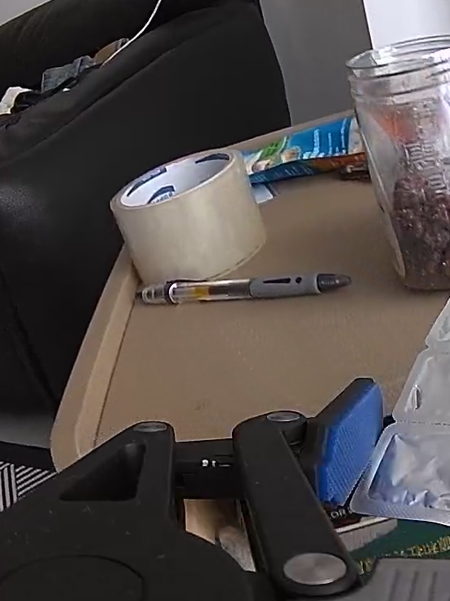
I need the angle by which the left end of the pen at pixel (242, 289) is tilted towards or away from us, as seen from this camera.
Away from us by 33 degrees
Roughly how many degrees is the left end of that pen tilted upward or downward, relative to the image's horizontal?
Downward by 3 degrees
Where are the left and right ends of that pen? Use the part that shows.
(135, 295) and (350, 283)
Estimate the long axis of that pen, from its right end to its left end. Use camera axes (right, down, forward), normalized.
x=-0.83, y=0.04, z=0.56
